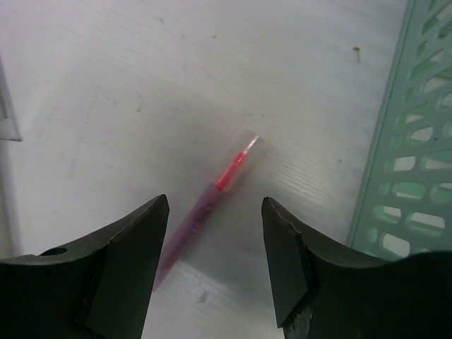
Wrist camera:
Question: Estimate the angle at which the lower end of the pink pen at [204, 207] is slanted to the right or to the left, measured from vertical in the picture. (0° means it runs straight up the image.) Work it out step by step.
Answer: Ends: lower [148, 286]; upper [256, 134]
Result: Left by 35 deg.

